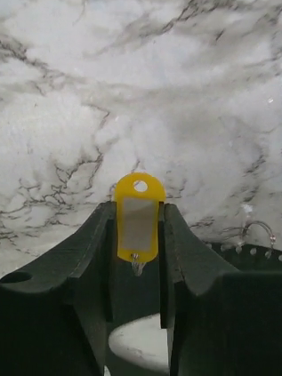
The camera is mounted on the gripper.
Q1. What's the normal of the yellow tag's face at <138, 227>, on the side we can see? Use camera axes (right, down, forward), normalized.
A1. x=-0.04, y=0.49, z=-0.87

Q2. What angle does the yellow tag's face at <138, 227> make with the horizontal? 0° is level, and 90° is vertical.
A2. 20 degrees

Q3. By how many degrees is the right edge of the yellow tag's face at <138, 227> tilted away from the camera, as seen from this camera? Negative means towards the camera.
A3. -3

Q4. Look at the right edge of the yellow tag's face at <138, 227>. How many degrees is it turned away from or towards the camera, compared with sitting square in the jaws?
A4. 0 degrees

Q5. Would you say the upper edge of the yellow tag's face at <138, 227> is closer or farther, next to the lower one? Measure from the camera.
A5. closer

